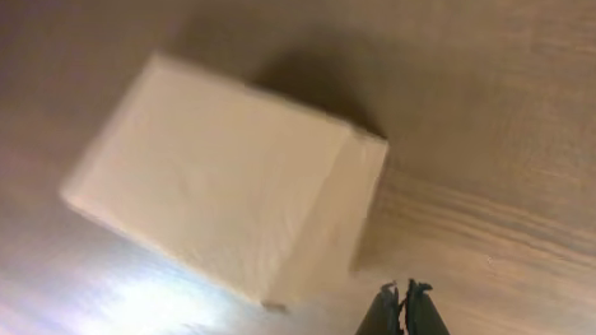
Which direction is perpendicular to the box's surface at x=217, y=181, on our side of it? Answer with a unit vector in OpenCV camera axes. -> (-0.38, -0.28, -0.88)
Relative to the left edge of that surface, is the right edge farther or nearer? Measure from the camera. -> nearer
